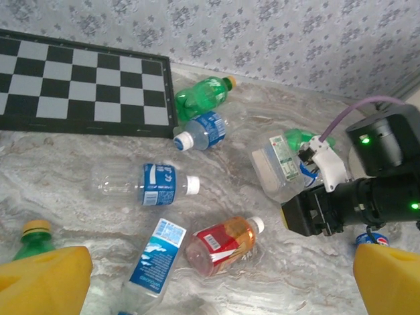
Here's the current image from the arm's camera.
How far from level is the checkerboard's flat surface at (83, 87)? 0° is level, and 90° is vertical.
0 degrees
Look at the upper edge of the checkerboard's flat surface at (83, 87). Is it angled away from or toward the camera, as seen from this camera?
away
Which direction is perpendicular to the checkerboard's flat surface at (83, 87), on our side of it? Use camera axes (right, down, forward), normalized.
x=0.33, y=-0.49, z=-0.81
